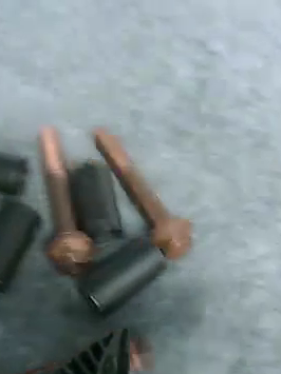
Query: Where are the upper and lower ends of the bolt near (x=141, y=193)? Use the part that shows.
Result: (x=96, y=128) and (x=184, y=254)
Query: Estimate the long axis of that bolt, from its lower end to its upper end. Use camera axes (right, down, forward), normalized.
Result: (-0.47, -0.67, 0.58)
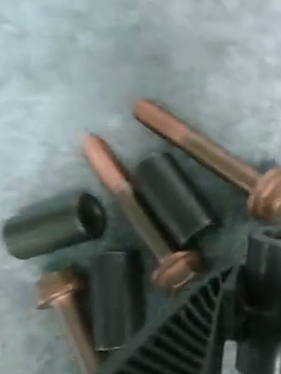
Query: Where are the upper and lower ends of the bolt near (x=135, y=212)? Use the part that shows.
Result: (x=85, y=135) and (x=183, y=285)
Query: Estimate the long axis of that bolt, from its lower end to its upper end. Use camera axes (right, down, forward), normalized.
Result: (-0.45, -0.70, 0.55)
